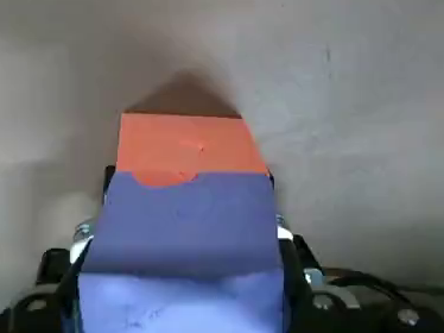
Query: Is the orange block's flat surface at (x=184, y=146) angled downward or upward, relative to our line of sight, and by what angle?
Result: 66° upward
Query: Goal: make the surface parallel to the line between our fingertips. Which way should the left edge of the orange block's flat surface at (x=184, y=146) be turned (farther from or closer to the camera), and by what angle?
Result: turn it 4° farther from the camera
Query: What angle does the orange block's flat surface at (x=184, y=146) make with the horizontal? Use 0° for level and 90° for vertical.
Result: 89°
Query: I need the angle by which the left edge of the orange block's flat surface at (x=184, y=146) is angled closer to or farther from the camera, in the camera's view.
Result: 6° closer to the camera
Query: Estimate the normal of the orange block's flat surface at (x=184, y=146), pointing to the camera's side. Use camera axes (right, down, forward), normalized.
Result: (0.07, -0.90, -0.44)
